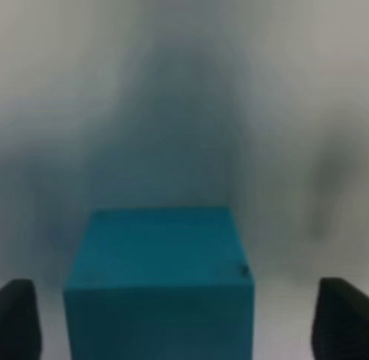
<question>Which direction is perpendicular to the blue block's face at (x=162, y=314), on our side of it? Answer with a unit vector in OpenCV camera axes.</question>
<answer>[0.03, 0.31, -0.95]</answer>
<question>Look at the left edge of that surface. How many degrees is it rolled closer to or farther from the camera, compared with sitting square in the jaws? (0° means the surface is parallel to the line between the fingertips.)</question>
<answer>0°</answer>
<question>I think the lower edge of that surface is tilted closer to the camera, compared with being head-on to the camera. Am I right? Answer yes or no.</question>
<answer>no</answer>
